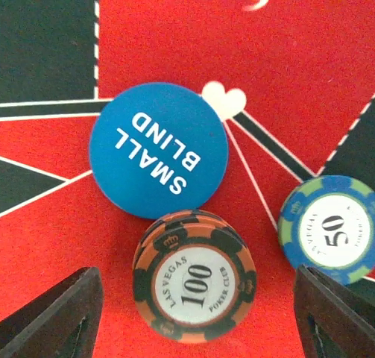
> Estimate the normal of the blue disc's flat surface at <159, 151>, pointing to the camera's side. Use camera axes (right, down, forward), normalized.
(0.05, 0.01, -1.00)
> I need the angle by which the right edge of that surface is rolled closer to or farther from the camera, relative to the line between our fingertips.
farther from the camera by 5°
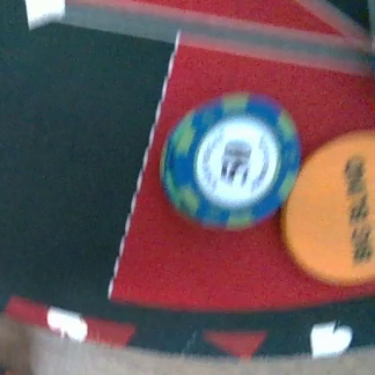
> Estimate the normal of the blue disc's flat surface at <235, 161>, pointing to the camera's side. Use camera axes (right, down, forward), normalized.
(0.38, -0.01, -0.93)
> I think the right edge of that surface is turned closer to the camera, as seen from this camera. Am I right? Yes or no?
no
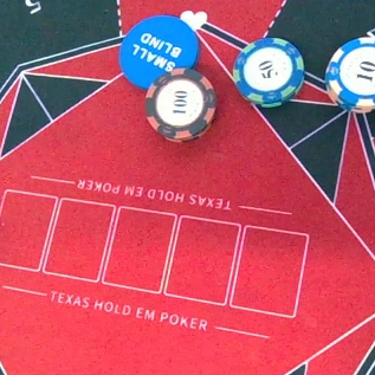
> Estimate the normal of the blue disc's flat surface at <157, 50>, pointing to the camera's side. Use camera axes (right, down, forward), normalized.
(-0.24, -0.35, -0.91)
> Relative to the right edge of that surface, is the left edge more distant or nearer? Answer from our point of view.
more distant
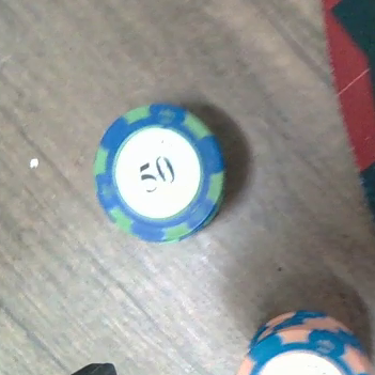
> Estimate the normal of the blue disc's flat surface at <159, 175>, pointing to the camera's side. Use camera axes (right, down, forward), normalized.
(-0.35, 0.02, -0.94)
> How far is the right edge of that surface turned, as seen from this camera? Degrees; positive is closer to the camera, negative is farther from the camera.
24
